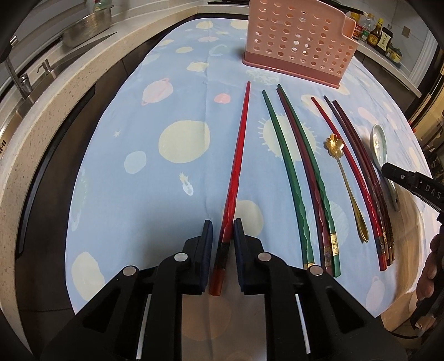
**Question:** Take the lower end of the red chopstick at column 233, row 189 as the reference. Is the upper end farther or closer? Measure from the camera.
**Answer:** farther

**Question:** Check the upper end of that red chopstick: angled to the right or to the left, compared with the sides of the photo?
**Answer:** right

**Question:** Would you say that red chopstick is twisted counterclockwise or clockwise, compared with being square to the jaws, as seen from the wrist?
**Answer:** CW

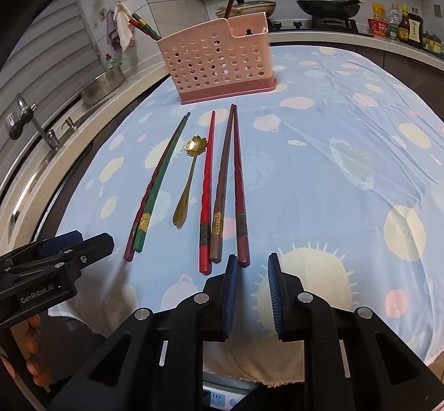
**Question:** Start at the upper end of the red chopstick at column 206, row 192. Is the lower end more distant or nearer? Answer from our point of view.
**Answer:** nearer

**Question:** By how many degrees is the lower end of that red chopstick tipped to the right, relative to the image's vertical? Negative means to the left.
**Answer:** -3

